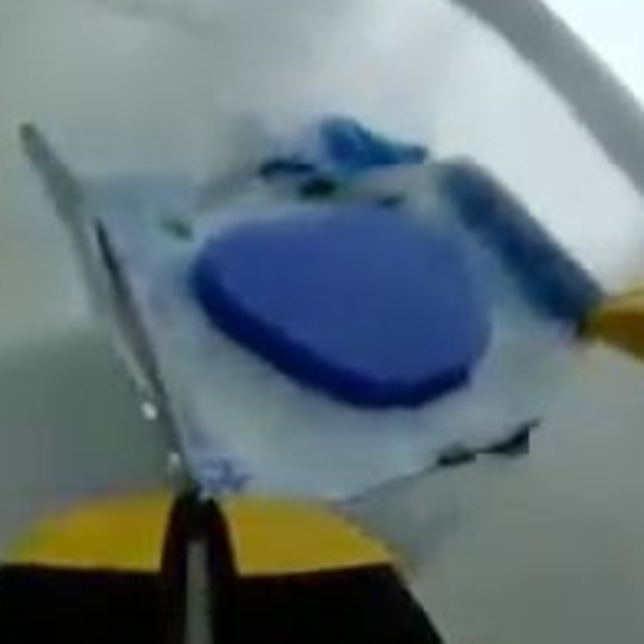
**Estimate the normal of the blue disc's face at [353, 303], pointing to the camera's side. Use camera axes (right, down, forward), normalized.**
x=0.47, y=-0.64, z=-0.61

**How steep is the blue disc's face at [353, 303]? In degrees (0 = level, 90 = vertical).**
12°.

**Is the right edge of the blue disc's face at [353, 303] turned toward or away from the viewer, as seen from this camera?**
Away.

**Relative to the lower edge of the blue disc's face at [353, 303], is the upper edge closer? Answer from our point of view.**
No.

